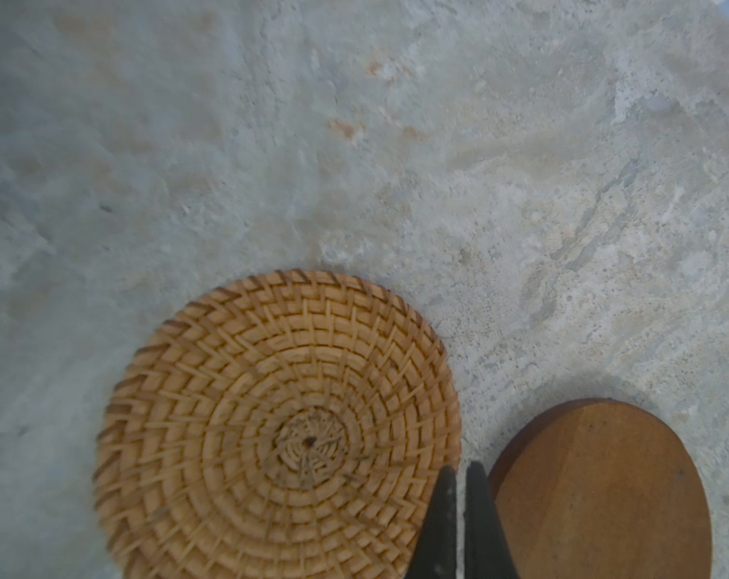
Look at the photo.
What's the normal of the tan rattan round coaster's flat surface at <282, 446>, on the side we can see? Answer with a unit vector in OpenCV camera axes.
(-0.02, -0.10, -0.99)
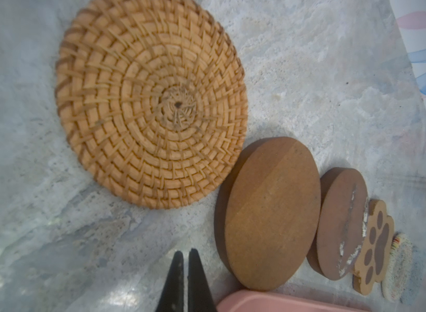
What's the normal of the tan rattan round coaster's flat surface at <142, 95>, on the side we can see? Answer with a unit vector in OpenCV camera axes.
(0.55, 0.06, -0.83)
